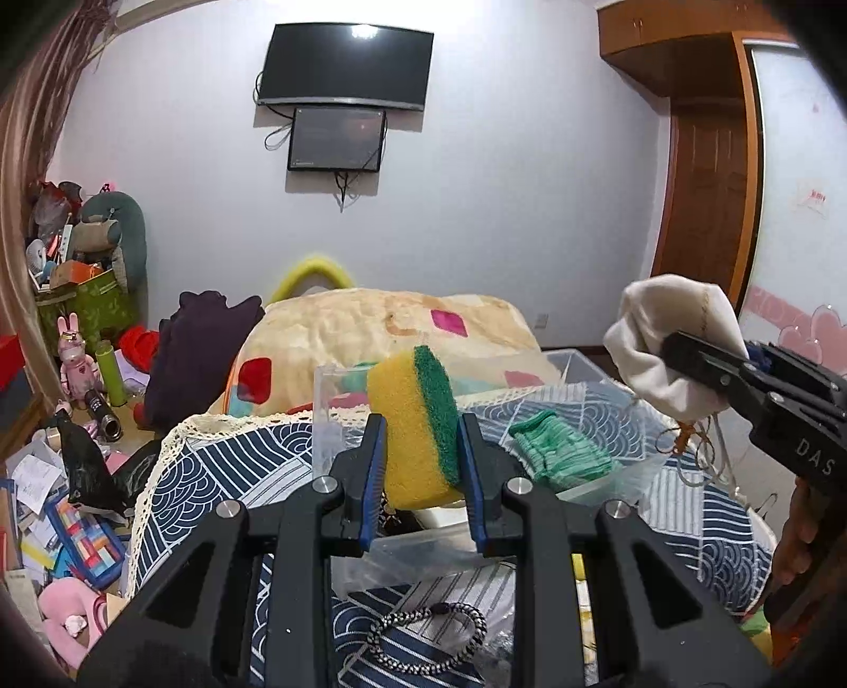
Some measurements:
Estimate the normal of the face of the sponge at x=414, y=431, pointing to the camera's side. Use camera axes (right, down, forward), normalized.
[-0.38, -0.46, -0.80]

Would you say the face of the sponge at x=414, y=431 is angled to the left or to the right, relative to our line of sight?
left

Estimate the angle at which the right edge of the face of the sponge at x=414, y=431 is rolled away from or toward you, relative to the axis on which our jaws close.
23 deg toward

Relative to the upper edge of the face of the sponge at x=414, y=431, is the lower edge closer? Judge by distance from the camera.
yep

